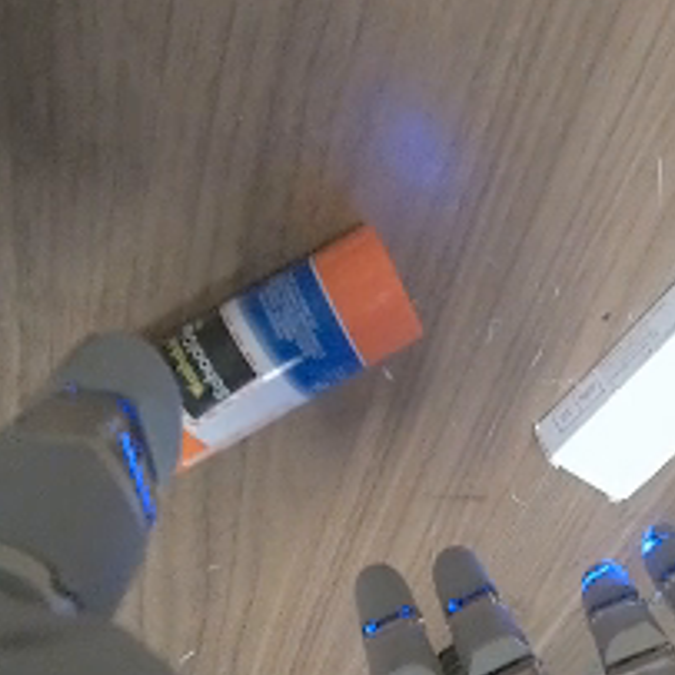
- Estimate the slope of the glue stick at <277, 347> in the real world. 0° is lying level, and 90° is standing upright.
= 4°
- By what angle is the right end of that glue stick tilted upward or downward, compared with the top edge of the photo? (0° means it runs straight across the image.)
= Up by 32°
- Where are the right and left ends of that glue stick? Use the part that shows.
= <396, 272> and <152, 426>
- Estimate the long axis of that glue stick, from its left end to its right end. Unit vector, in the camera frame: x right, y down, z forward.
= [0.86, -0.51, -0.03]
